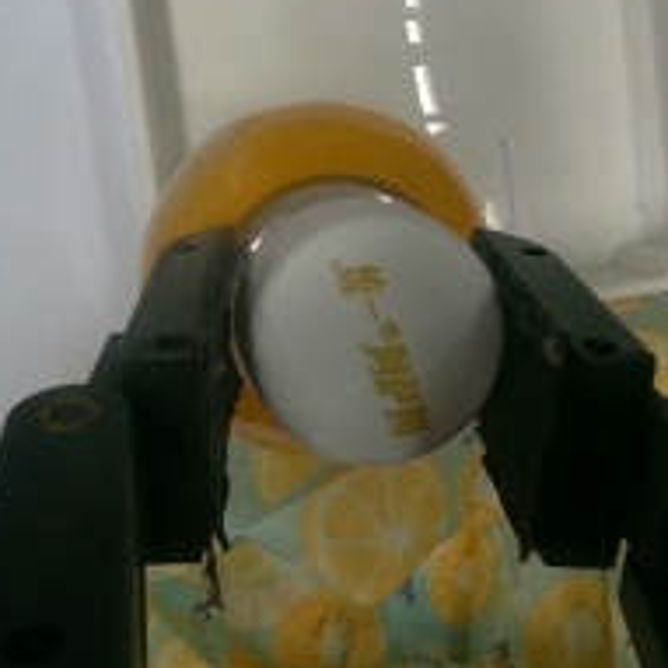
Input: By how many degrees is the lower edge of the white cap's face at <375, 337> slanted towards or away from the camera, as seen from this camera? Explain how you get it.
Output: Normal (right, down, forward): [0.13, 0.17, -0.98]
Result: 10 degrees away
